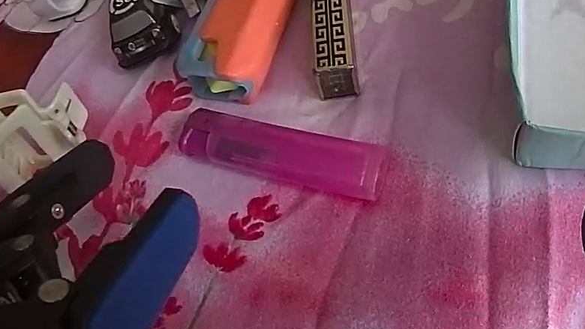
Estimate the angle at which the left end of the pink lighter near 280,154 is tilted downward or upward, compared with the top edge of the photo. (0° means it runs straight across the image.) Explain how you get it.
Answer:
Ends: left 181,128; right 380,176
Result: up by 14 degrees
